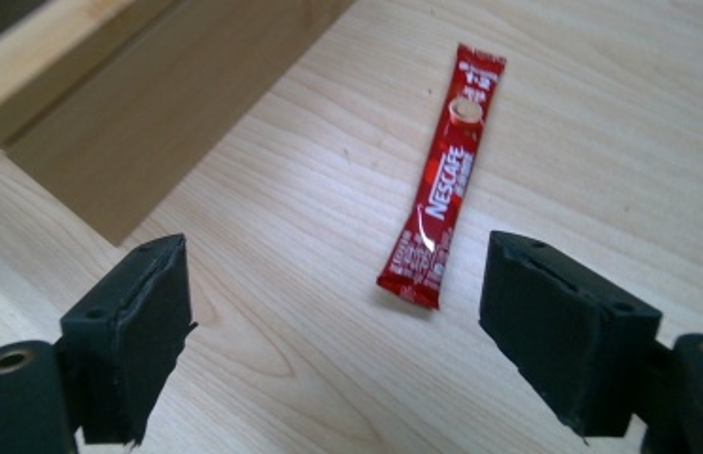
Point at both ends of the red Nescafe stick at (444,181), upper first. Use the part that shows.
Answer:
(484,48) and (408,300)
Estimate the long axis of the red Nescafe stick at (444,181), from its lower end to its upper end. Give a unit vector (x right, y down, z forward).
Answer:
x=0.33, y=-0.84, z=0.43
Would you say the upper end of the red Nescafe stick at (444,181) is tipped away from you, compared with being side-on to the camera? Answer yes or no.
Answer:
Yes.
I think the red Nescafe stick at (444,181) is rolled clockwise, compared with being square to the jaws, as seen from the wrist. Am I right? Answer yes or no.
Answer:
Yes.
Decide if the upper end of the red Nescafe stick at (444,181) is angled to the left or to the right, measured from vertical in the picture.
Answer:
To the right.
